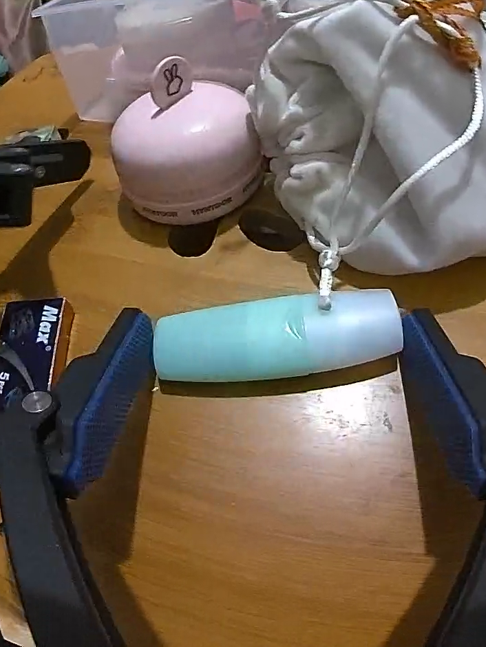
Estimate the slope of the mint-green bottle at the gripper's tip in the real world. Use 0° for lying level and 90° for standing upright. 2 degrees
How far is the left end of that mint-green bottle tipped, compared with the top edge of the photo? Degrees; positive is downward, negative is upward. 8
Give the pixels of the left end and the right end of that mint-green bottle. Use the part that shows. [152, 353] and [401, 320]
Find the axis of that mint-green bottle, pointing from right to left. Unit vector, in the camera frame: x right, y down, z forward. [-0.99, 0.12, 0.11]
